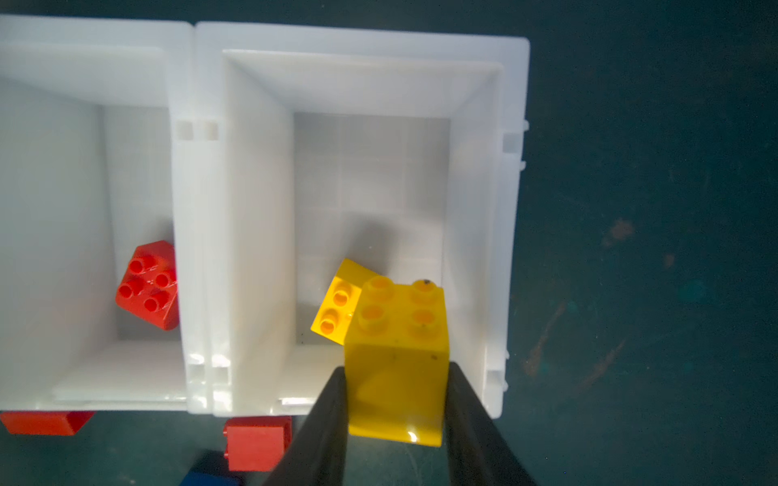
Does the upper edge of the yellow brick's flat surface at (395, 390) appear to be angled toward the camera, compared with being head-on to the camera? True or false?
True.
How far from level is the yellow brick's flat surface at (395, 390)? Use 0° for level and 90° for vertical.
9 deg.
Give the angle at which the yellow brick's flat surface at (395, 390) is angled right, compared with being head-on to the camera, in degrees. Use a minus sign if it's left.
-5
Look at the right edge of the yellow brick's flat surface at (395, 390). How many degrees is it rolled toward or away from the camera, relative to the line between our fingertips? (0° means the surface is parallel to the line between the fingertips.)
Toward the camera by 5 deg.
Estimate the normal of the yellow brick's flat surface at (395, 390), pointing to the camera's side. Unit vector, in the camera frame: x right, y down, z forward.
[-0.09, 0.26, -0.96]
